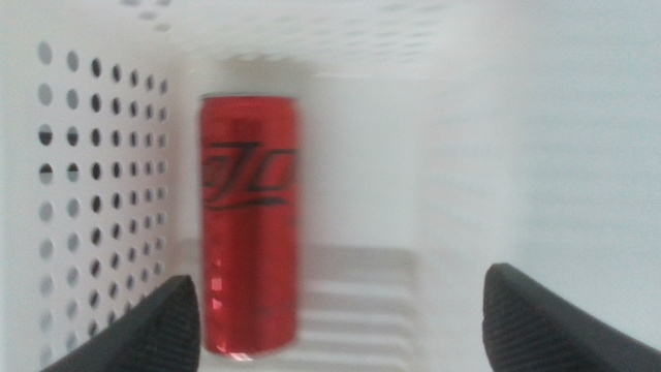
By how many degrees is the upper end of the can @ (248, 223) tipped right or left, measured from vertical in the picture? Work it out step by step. Ends: upper (249, 95); lower (247, 357)
Result: 0 degrees
